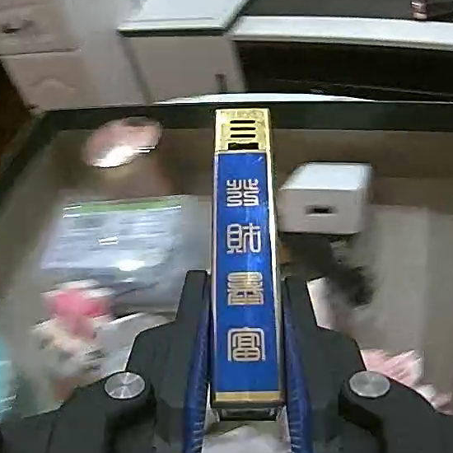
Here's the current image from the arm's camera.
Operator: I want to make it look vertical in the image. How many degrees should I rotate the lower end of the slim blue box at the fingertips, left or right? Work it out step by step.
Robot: Ends: lower column 247, row 414; upper column 243, row 108
Result: Turn it left by 1°.
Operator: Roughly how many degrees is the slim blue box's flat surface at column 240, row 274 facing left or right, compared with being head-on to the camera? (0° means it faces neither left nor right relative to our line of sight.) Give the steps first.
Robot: Normal (right, down, forward): [-0.05, -0.54, -0.84]
Result: Left by 2°.
